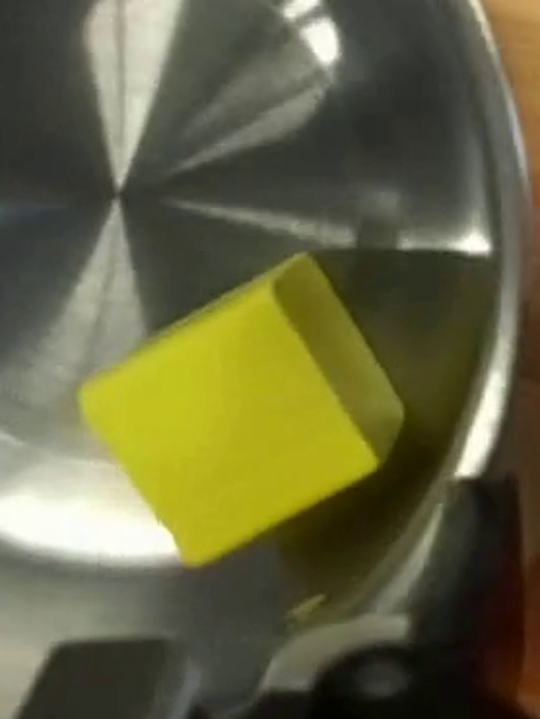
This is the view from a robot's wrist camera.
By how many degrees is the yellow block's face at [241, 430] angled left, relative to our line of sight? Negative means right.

23

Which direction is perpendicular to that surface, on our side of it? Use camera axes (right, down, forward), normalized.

x=-0.38, y=-0.05, z=-0.93

